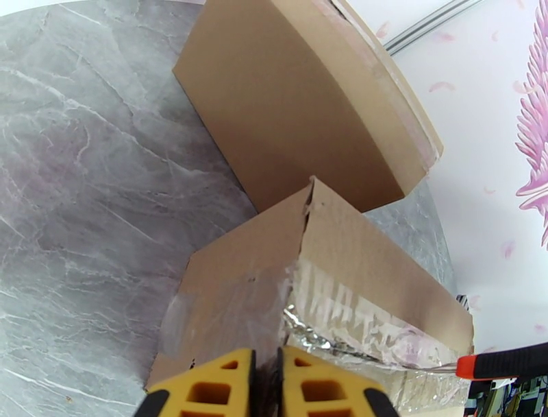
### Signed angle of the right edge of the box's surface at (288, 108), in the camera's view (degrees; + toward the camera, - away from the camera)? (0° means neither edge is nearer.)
41

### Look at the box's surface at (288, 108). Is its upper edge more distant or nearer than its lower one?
Nearer

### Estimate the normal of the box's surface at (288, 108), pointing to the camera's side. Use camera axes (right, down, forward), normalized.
[-0.67, 0.47, -0.58]

